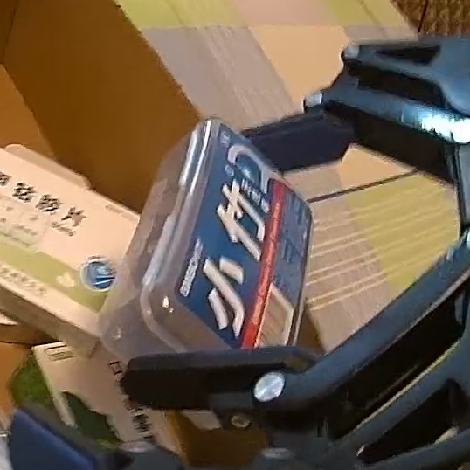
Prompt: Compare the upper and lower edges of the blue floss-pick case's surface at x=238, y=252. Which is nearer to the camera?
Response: The lower edge.

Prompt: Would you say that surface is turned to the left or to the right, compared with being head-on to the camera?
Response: To the right.

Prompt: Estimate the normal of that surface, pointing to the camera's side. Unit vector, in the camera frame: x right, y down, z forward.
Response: x=0.70, y=-0.42, z=-0.59

